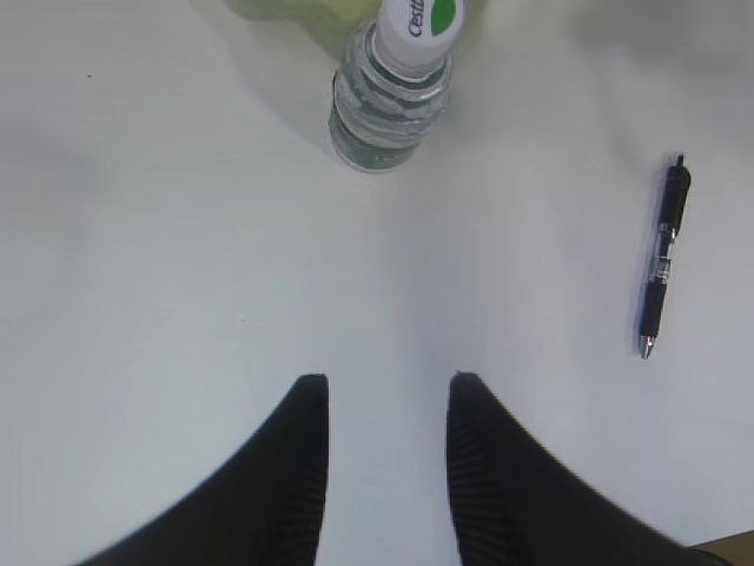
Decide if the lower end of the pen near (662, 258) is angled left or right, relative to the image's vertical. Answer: Left
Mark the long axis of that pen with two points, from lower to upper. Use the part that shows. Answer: (643, 358) and (682, 155)
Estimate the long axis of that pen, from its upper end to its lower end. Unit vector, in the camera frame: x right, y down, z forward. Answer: x=-0.21, y=0.98, z=-0.01
